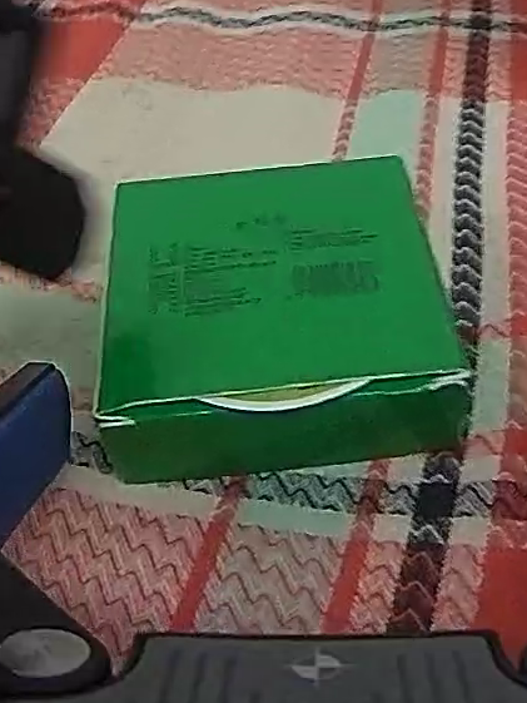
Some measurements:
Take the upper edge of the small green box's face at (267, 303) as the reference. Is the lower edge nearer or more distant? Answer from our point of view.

Nearer.

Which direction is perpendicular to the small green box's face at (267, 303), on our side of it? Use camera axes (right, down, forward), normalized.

(-0.09, -0.68, -0.73)

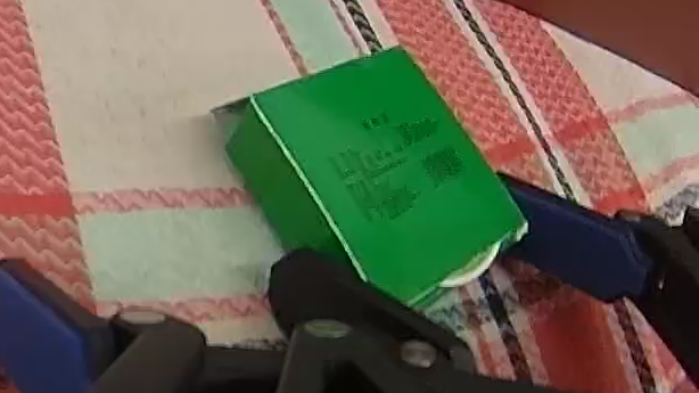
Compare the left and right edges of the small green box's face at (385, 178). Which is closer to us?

Left.

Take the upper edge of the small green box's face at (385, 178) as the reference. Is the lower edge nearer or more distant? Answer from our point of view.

Nearer.

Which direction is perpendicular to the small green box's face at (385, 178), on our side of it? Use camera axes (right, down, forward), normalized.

(0.45, -0.56, -0.70)

